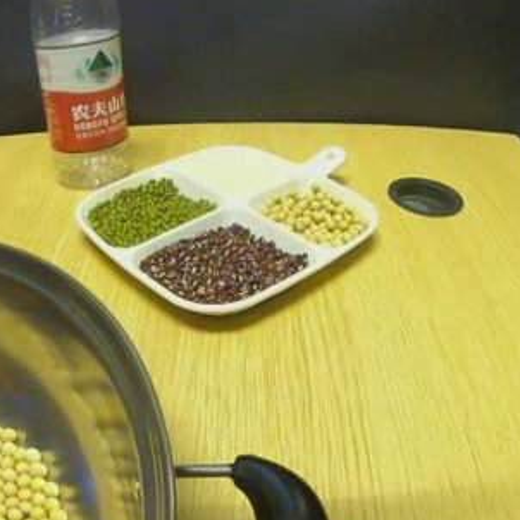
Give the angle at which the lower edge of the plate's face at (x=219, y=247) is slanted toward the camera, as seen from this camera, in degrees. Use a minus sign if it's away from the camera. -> 53
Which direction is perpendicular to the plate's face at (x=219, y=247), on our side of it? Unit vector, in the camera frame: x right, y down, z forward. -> x=-0.02, y=-0.78, z=-0.63
